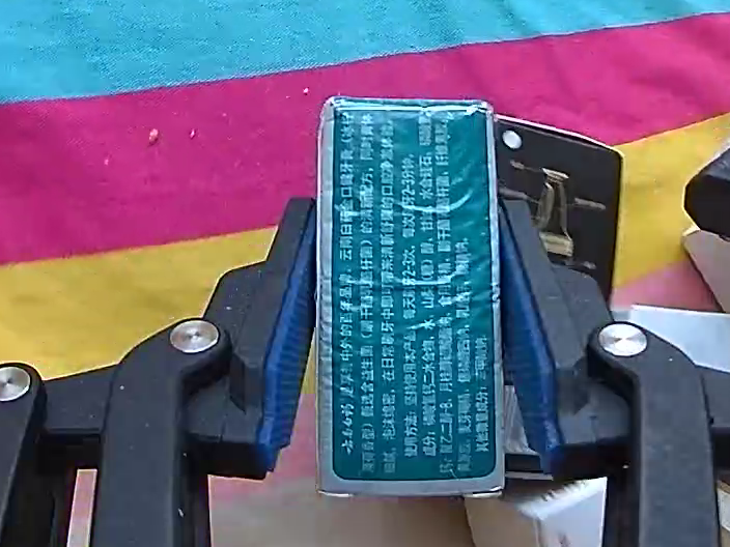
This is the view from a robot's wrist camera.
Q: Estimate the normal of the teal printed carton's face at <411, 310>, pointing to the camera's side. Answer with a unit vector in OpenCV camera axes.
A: (0.00, -0.08, -1.00)
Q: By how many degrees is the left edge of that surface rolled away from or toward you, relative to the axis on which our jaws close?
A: toward by 3°
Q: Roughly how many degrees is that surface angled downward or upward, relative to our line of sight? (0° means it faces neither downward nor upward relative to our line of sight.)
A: up by 1°
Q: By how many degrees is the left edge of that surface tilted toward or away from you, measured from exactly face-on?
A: toward by 4°
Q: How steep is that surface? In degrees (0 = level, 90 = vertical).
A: 16°
